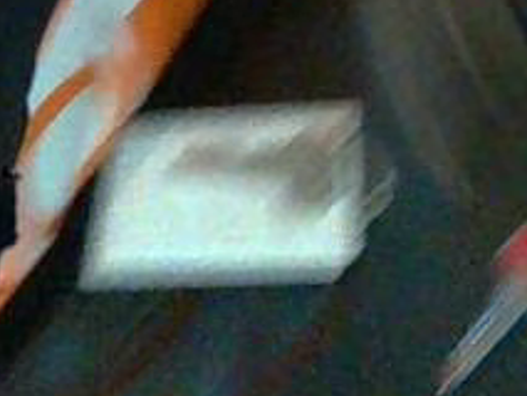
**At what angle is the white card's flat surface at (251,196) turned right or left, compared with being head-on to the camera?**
11 degrees left

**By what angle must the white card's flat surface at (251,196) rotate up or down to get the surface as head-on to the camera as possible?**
turn it 27 degrees down

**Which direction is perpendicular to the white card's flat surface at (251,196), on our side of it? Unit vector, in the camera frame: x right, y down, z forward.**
[-0.16, -0.44, -0.88]

